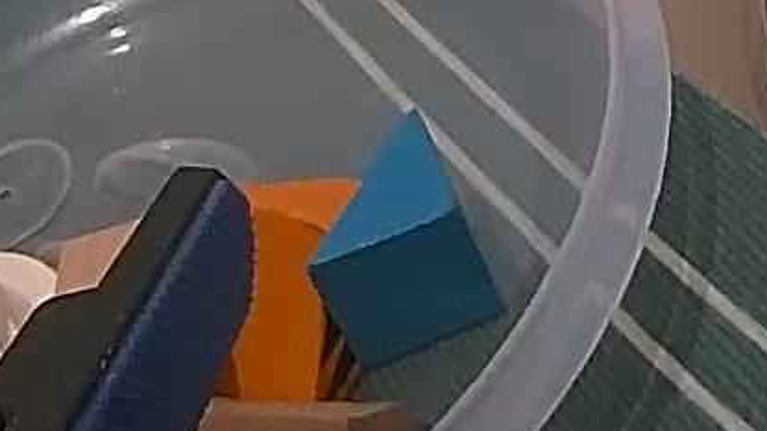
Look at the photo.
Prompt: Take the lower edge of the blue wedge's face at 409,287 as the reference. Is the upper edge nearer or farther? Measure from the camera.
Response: nearer

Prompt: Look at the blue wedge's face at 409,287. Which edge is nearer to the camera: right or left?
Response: left

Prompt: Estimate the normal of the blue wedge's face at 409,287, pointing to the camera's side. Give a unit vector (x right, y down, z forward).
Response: [0.23, 0.66, -0.71]

